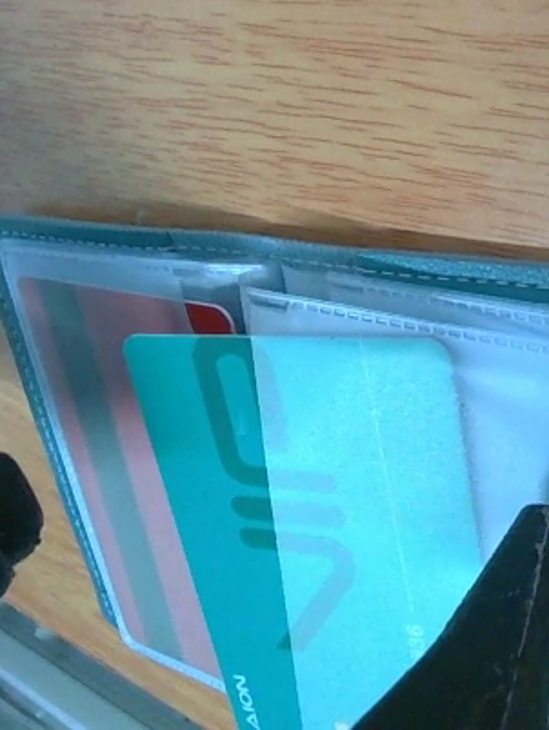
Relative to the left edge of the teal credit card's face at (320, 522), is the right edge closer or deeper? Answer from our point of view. closer
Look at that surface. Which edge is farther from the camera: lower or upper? lower
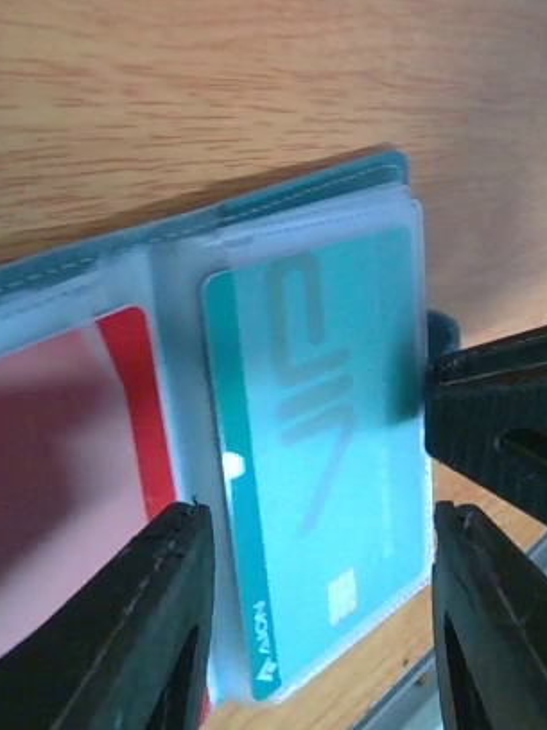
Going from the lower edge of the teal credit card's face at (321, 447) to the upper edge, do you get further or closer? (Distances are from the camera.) closer
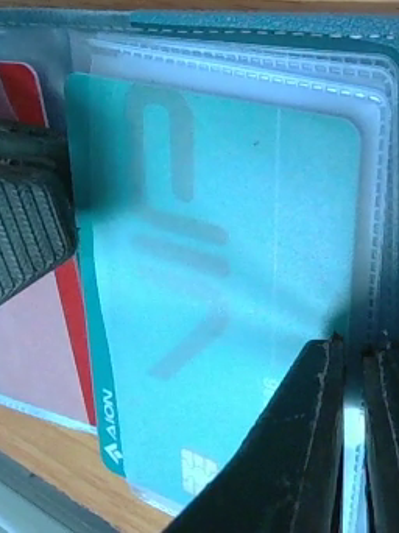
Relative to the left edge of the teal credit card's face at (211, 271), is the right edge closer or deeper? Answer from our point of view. closer
